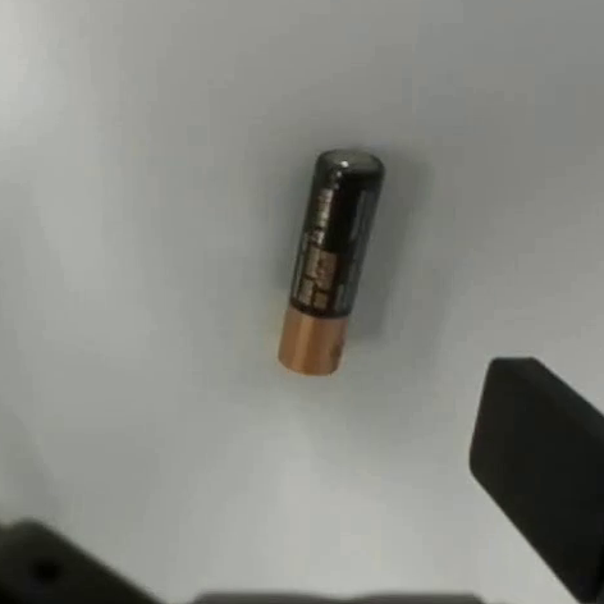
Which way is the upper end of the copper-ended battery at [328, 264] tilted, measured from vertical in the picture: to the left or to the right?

right

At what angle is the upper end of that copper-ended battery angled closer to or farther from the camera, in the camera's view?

closer by 22°

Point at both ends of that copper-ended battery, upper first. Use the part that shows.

[355, 150] and [301, 373]

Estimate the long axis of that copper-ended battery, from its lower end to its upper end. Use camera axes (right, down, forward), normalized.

[0.19, -0.89, -0.41]

